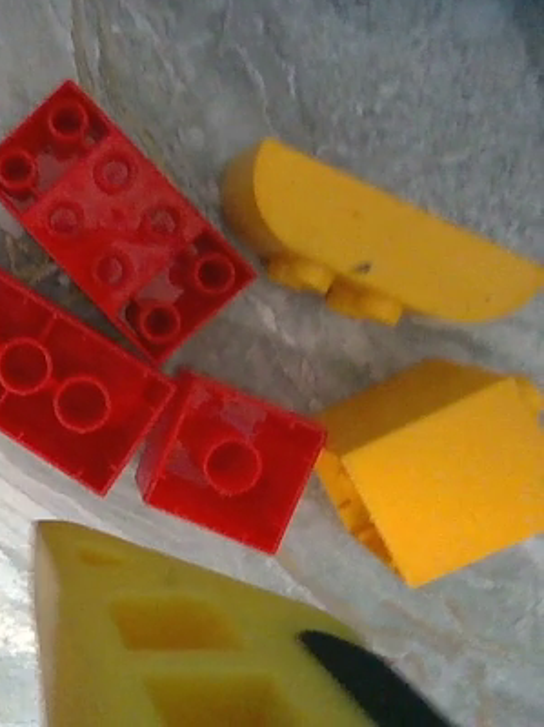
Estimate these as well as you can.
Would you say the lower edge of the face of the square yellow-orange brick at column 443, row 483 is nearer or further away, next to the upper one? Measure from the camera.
Further away

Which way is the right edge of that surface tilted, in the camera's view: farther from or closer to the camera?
Farther from the camera

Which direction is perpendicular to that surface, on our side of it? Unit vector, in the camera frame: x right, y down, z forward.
(0.28, 0.12, -0.95)

